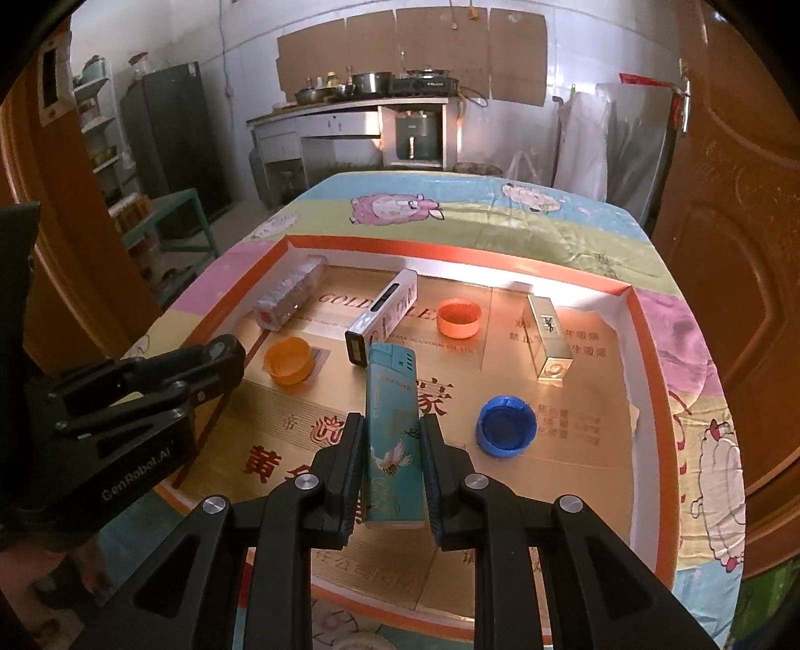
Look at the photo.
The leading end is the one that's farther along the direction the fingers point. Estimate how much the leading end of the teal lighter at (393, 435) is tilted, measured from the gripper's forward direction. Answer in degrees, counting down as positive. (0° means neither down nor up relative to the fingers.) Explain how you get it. Ends: upper (389, 342); lower (396, 528)
Axis, lower to upper (right, down, forward): [-0.05, -0.70, 0.71]
Fingers: [-0.02, -0.20, 0.98]
Result: -33
